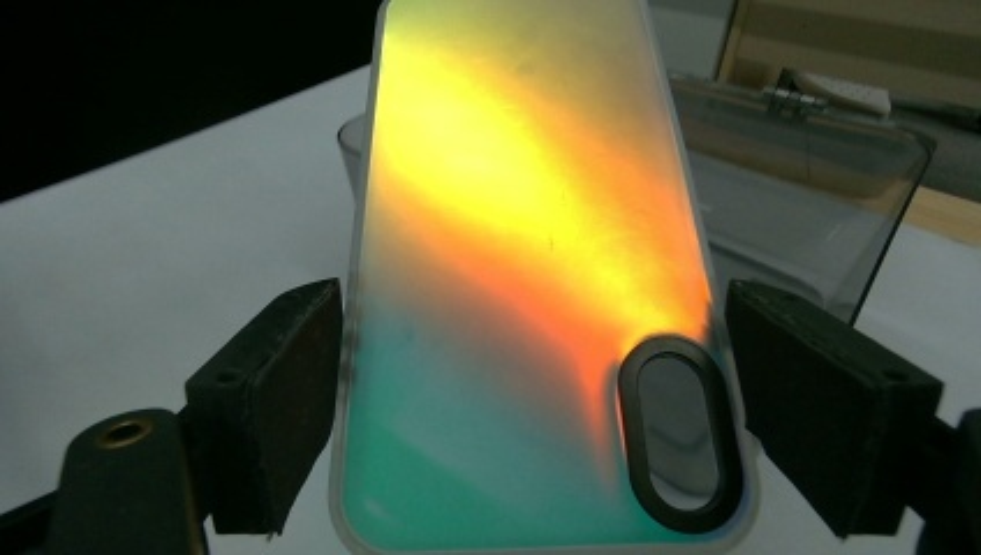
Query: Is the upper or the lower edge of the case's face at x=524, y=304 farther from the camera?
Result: upper
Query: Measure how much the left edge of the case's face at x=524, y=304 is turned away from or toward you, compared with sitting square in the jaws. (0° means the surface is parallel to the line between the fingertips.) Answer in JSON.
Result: {"direction": "toward", "degrees": 1}
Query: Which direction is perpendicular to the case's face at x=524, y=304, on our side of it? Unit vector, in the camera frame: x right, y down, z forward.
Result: (0.02, -0.36, -0.93)
